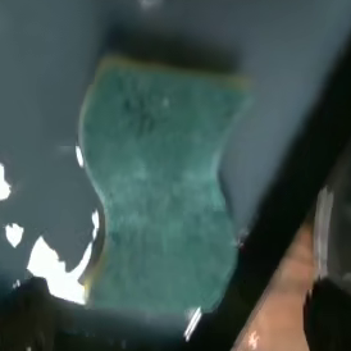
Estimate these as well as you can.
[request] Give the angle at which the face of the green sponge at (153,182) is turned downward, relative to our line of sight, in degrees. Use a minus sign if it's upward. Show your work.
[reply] Normal (right, down, forward): (0.19, 0.38, -0.91)
Result: 23
